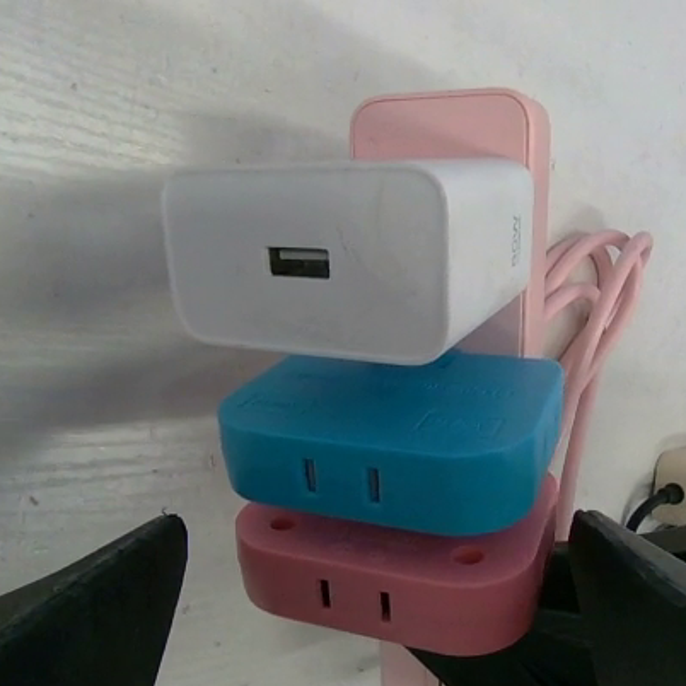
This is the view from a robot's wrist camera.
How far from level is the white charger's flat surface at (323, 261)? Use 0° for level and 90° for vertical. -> 61°
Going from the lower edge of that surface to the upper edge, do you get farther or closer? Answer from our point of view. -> closer
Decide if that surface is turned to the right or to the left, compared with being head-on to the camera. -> left
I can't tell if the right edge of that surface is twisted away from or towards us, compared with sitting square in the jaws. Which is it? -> towards
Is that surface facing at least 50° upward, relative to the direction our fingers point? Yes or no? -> no
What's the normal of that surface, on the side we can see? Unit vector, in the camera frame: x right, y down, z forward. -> x=-0.41, y=0.26, z=-0.88
